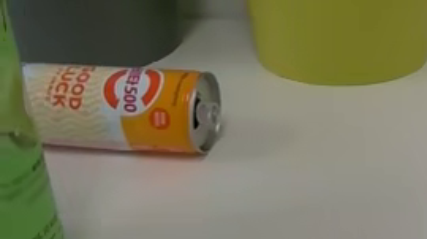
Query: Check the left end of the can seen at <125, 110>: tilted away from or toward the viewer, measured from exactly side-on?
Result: away
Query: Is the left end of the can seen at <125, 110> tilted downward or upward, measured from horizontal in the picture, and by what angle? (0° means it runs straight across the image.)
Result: 3° up
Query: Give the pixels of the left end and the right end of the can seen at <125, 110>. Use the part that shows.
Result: <20, 104> and <219, 115>
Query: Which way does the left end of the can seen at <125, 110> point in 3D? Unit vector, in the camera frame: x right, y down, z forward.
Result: [-0.95, -0.05, 0.31]
